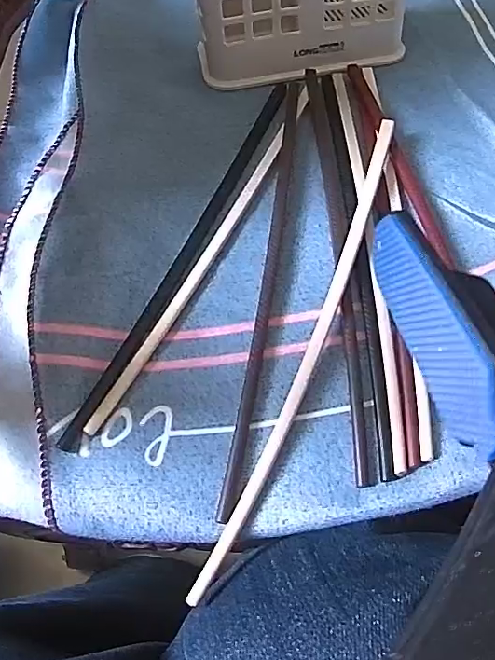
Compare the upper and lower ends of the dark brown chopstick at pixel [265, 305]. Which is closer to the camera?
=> lower
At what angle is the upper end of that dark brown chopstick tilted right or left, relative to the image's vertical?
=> right by 10°
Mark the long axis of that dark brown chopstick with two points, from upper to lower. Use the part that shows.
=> [296, 82] and [221, 523]
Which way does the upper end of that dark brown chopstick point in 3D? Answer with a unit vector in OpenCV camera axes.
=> x=0.15, y=-0.86, z=0.49
